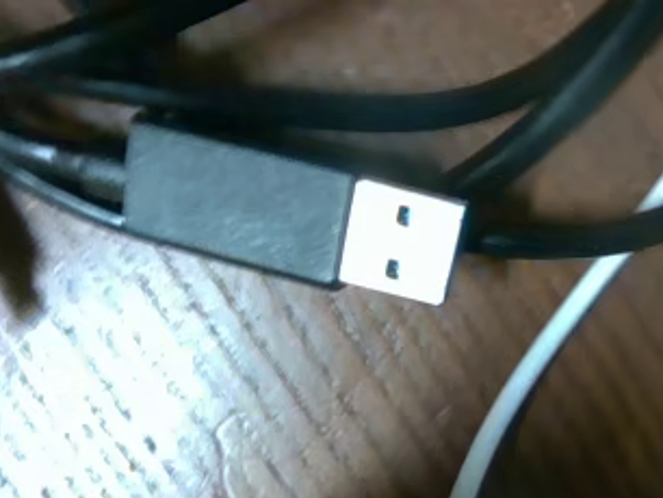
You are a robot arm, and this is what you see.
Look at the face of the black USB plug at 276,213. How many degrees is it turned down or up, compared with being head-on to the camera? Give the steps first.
Normal (right, down, forward): (-0.28, 0.06, -0.96)
Result: down by 1 deg
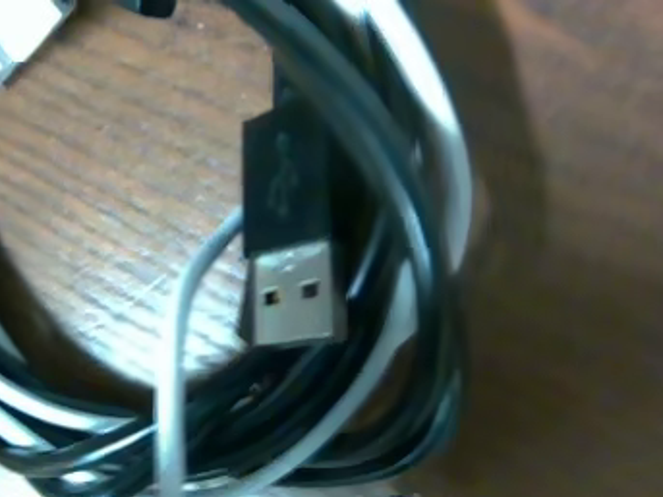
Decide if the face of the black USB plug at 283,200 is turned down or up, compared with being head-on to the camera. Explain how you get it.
Normal (right, down, forward): (-0.29, -0.23, -0.93)
Result: up
